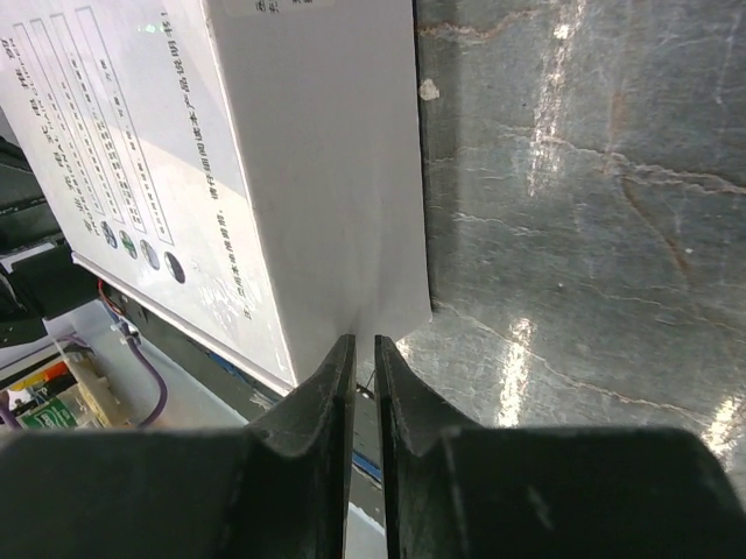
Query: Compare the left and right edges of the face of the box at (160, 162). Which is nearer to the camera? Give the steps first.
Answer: Normal (right, down, forward): (-0.64, 0.44, -0.63)
Result: right
